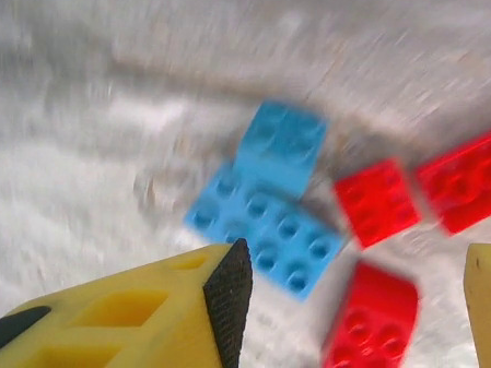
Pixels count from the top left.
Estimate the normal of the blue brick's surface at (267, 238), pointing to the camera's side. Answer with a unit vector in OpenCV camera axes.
(-0.10, 0.07, -0.99)
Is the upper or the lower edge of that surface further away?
lower
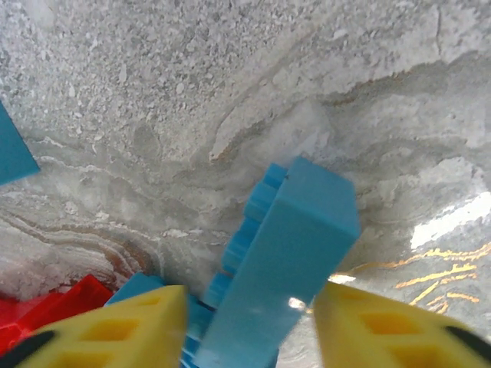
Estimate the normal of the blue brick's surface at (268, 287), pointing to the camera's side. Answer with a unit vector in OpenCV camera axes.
(-0.25, 0.40, -0.88)
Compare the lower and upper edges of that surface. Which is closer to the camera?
upper
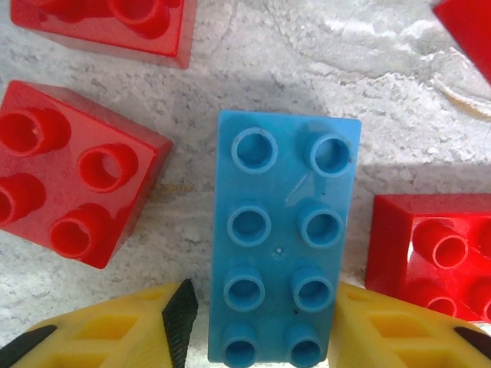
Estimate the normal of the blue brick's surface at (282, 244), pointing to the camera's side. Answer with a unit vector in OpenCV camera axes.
(0.04, 0.24, -0.97)
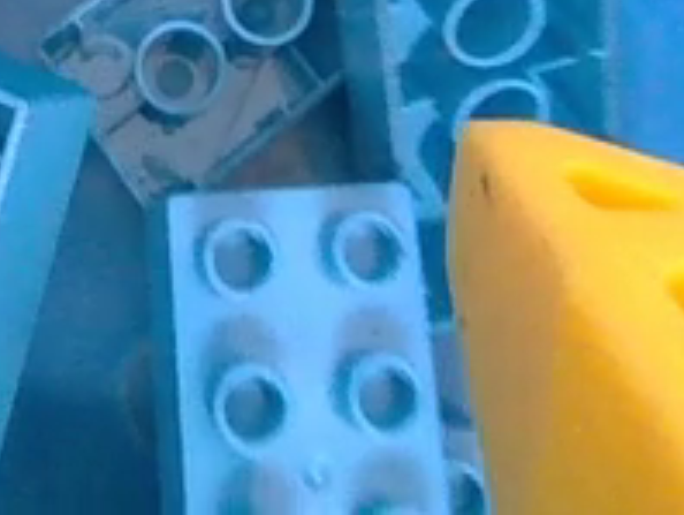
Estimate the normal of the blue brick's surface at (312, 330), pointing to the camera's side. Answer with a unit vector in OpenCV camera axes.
(0.22, 0.00, -0.98)
